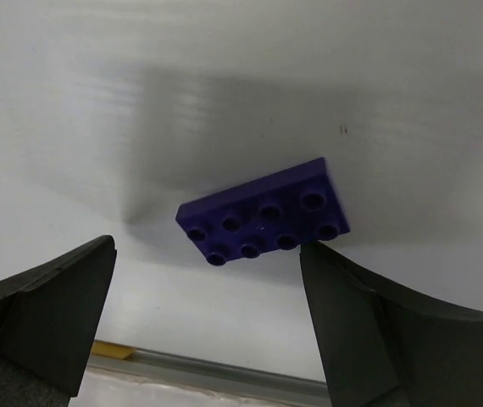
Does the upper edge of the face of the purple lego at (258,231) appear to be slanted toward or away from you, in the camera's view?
Toward.

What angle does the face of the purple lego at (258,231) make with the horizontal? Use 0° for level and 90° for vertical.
2°.

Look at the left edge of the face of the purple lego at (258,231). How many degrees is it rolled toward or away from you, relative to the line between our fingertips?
9° away.

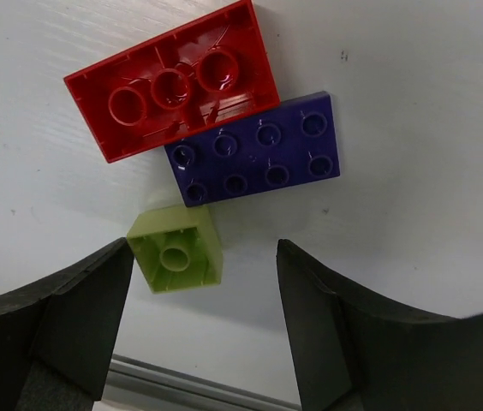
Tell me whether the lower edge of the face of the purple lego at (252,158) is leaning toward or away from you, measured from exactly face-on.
Away.

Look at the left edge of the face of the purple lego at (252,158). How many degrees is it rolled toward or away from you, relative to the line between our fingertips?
4° away.

